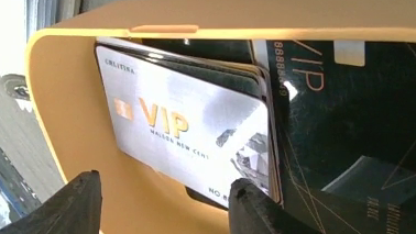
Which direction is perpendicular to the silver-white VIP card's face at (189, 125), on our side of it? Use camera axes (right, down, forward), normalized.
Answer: x=-0.61, y=0.43, z=-0.67
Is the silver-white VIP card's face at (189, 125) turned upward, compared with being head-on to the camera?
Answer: no
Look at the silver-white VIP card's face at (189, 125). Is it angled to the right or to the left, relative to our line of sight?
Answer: to the left
